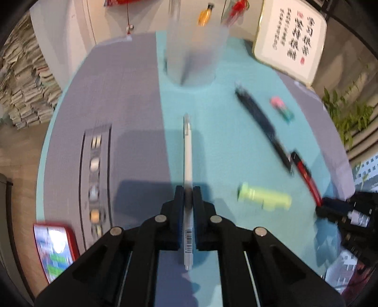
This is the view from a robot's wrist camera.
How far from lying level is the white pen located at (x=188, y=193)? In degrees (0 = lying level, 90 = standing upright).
2 degrees
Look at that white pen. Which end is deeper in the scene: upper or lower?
Upper
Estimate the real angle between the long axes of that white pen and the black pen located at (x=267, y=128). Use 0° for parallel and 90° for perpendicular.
23 degrees
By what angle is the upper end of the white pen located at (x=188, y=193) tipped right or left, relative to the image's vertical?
0 degrees
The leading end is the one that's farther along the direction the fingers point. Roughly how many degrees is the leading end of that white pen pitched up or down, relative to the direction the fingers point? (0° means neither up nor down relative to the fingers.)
Up by 49 degrees
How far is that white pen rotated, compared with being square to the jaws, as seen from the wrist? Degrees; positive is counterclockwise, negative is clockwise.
0
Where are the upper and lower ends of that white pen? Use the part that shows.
(x=188, y=114) and (x=188, y=270)
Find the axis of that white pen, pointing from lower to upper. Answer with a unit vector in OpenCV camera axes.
[0.00, -0.90, 0.43]
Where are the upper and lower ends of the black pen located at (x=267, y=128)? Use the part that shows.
(x=236, y=86) and (x=293, y=174)
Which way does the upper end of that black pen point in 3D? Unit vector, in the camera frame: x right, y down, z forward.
[-0.39, -0.86, 0.34]
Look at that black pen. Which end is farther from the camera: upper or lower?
Upper
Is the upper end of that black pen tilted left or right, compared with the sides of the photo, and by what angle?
Left by 33 degrees
